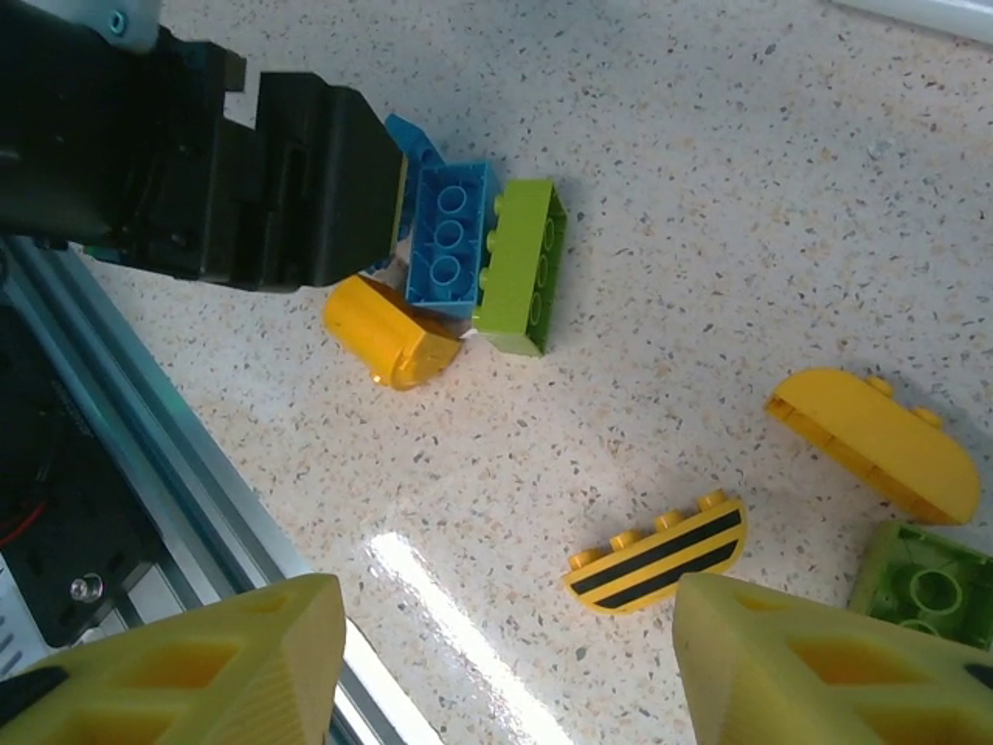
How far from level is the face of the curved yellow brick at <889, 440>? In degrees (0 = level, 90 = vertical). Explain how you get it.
Normal (right, down, forward): [-0.33, -0.18, -0.92]
Up: [-0.30, -0.23, -0.93]
Result: 4 deg
